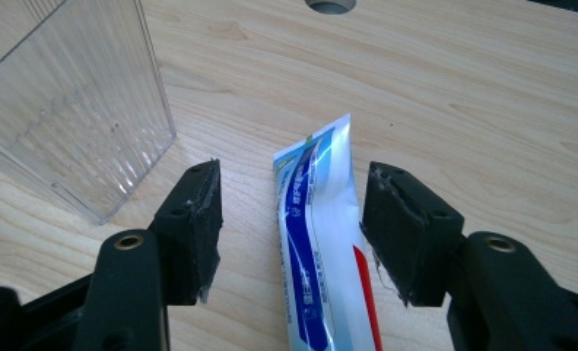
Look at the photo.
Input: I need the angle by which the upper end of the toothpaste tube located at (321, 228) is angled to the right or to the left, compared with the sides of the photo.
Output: to the left by 7°
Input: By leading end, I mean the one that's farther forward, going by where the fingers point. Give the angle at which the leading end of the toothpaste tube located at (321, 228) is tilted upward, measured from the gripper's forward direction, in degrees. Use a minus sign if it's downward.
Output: 39
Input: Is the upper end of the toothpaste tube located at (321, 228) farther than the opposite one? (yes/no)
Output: yes
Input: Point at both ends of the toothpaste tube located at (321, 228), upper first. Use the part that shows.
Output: (308, 119) and (335, 350)
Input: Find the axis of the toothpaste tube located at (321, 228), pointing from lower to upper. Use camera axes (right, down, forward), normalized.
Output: (-0.06, -0.84, 0.55)
